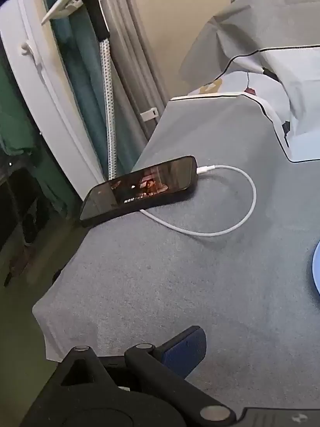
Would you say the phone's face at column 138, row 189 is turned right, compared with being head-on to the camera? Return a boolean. False
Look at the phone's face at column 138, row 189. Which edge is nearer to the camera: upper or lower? Lower.
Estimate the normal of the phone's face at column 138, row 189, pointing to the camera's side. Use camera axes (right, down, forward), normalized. (-0.38, -0.71, -0.60)
